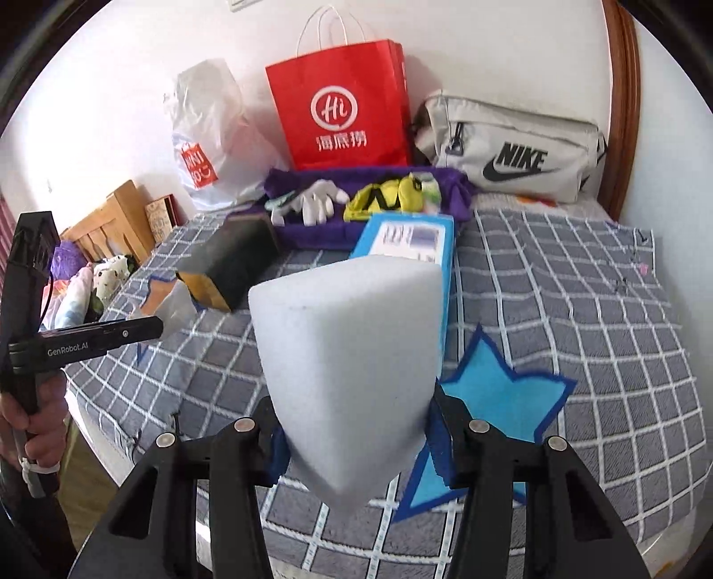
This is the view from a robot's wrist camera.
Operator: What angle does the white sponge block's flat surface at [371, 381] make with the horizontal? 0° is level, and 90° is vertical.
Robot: 71 degrees
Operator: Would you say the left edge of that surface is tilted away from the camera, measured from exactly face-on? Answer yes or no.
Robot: no
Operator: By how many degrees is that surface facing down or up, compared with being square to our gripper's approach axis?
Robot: up by 1 degree
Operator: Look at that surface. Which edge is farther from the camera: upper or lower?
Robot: lower
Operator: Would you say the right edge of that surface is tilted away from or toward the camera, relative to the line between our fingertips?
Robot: away
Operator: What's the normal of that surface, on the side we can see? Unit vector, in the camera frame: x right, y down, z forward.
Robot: [0.60, 0.15, -0.78]
